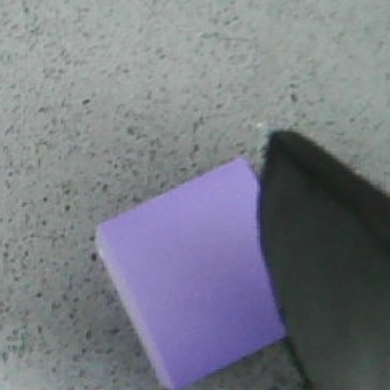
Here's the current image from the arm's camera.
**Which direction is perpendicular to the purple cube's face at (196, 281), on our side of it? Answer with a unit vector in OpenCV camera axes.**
(0.14, -0.16, -0.98)

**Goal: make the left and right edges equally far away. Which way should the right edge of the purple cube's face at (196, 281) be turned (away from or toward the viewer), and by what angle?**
turn it toward the viewer by 8 deg

